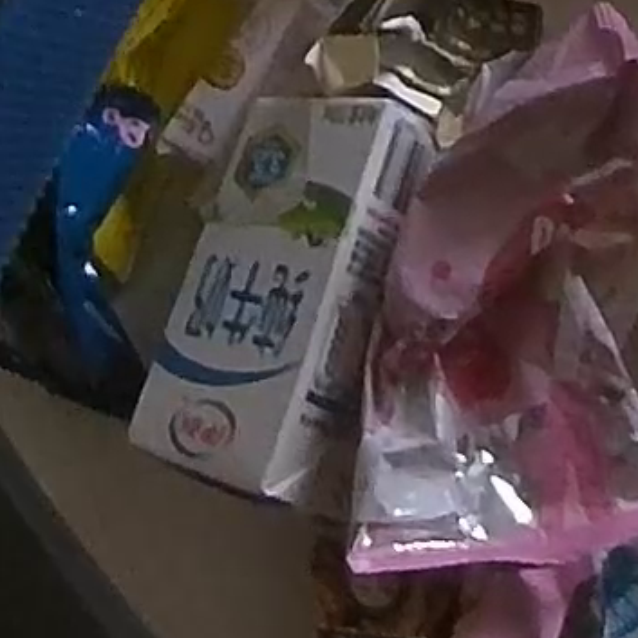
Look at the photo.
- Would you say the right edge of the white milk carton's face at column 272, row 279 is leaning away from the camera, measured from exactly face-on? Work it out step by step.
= Normal (right, down, forward): [-0.64, -0.33, -0.70]
Result: no
